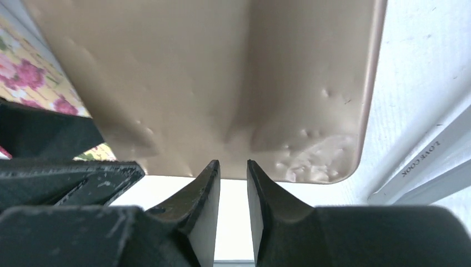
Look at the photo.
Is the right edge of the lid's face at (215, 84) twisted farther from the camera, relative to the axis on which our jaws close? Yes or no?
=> no
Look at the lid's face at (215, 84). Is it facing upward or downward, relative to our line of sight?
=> down
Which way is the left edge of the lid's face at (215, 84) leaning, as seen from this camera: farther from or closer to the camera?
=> farther
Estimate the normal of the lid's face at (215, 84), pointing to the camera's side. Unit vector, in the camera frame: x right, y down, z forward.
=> (-0.25, 0.55, -0.80)
